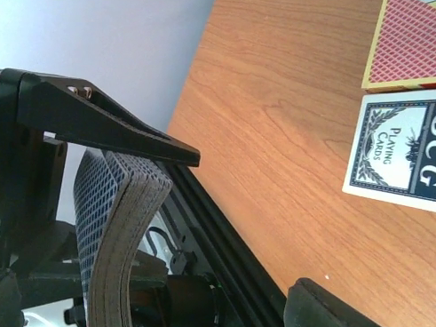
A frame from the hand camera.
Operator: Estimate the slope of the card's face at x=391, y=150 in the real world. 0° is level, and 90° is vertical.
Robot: 1°
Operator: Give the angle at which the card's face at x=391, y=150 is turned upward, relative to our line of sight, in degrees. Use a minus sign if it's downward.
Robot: 12
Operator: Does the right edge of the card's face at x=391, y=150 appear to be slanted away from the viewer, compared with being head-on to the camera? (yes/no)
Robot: no
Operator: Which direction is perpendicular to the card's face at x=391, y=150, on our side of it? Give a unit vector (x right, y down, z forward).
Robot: [-0.83, -0.16, -0.53]
